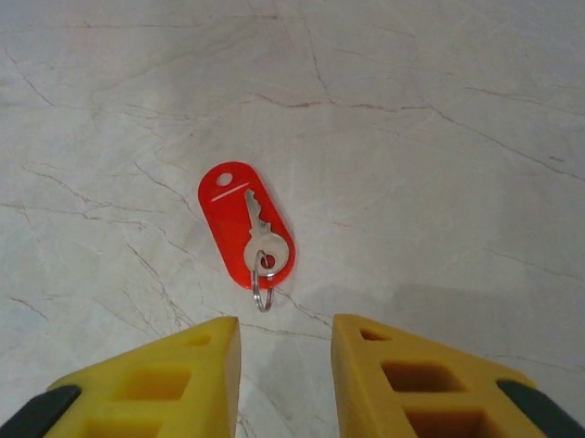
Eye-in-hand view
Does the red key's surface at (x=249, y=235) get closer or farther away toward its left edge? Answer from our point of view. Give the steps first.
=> Normal (right, down, forward): x=-0.14, y=-0.42, z=-0.90
Result: farther away
